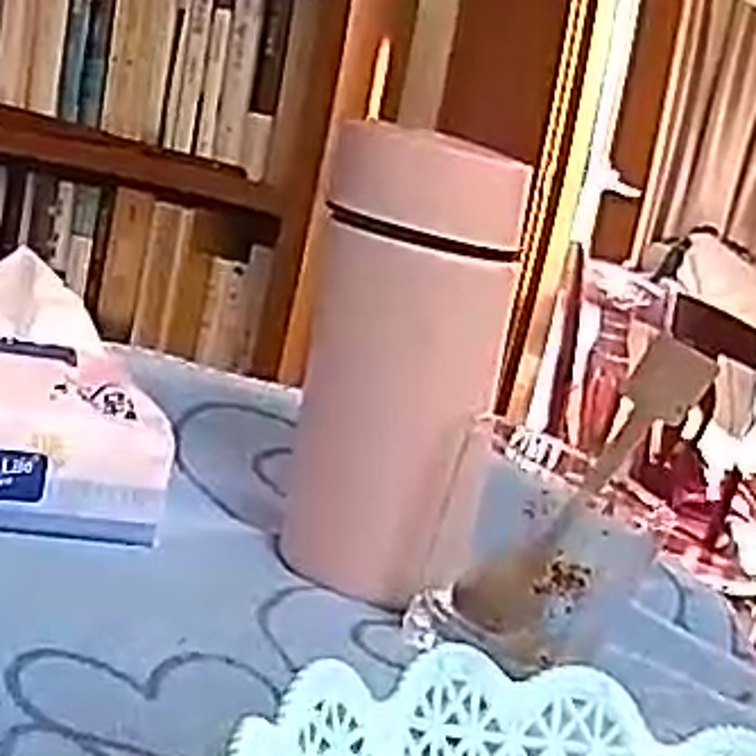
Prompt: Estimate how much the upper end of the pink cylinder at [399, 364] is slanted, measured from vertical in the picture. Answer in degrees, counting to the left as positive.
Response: -9

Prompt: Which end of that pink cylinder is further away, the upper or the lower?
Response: Lower.

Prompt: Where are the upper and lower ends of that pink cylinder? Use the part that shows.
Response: [431, 133] and [356, 597]

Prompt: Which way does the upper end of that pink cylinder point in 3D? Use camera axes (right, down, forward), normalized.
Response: [0.20, -0.97, -0.15]

